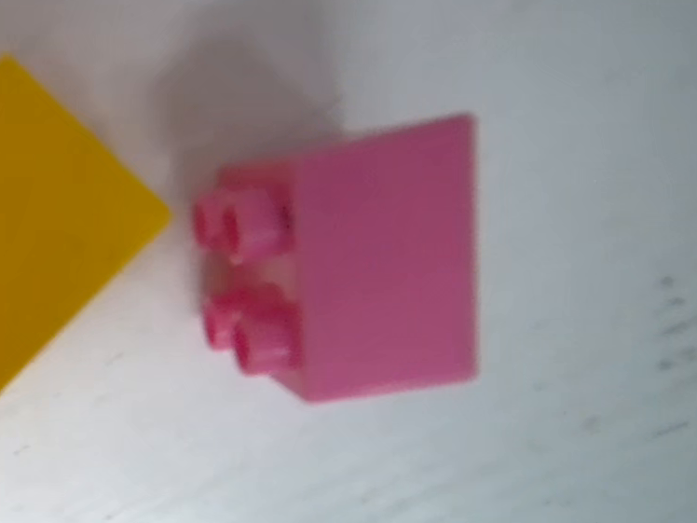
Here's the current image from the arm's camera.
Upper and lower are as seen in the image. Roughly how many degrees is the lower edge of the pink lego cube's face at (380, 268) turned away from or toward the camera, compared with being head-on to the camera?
8 degrees away

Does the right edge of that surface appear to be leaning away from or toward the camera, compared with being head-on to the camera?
away

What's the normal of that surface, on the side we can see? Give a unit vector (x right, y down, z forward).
x=0.37, y=0.12, z=-0.92

